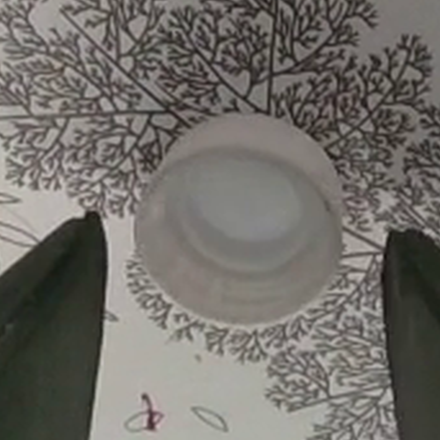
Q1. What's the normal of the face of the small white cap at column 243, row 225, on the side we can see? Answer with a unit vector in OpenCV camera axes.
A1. x=-0.08, y=0.40, z=-0.91

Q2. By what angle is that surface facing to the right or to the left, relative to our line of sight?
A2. 3° left

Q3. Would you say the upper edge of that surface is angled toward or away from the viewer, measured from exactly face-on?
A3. Toward

